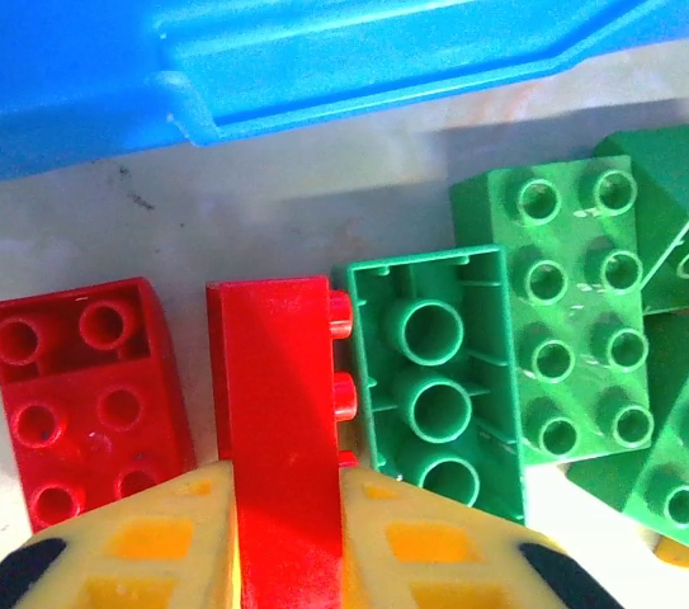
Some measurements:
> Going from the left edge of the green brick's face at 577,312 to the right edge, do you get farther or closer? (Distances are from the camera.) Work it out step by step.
Normal (right, down, forward): x=0.21, y=0.07, z=-0.98
Result: farther
